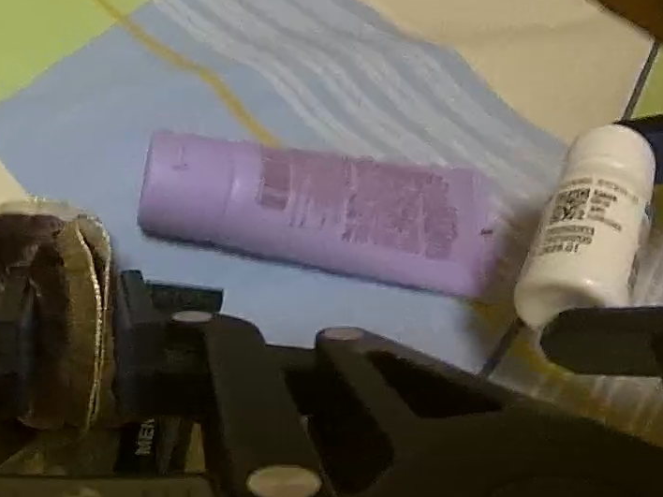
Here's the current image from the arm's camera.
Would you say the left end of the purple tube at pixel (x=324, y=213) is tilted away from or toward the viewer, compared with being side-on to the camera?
Toward
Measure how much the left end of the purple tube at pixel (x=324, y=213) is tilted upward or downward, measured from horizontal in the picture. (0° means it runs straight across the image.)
10 deg up
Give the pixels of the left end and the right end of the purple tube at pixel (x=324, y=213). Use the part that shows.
(x=142, y=178) and (x=504, y=245)
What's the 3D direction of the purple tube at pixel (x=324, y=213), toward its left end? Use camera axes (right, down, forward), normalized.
x=-0.92, y=-0.17, z=-0.34
